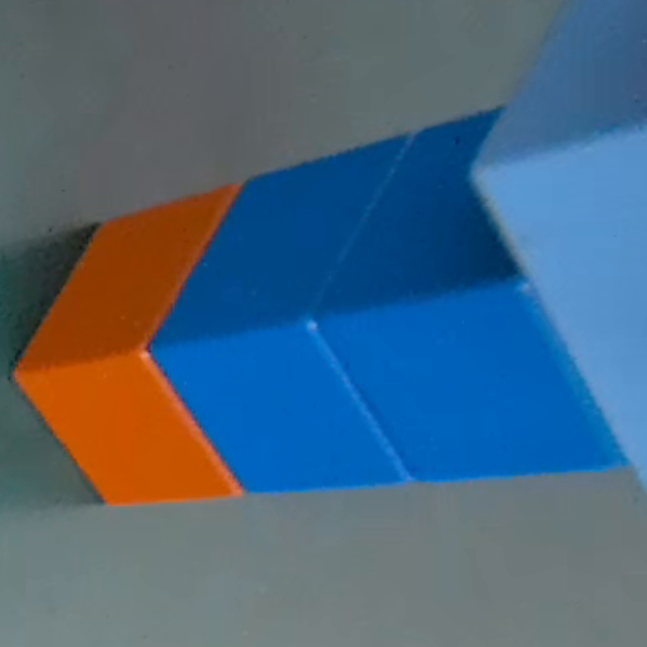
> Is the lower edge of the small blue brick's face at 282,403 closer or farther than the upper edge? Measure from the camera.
Farther
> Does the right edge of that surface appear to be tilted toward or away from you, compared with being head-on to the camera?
Toward
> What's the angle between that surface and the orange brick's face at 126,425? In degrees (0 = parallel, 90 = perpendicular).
2°
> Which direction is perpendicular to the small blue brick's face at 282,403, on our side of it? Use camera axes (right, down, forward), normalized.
(-0.39, 0.63, -0.67)
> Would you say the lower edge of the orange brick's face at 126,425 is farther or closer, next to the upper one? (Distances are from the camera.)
Farther
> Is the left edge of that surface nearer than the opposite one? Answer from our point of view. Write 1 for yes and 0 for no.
0
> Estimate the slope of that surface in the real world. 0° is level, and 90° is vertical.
86°
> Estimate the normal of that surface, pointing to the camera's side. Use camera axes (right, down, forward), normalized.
(-0.35, 0.65, -0.67)
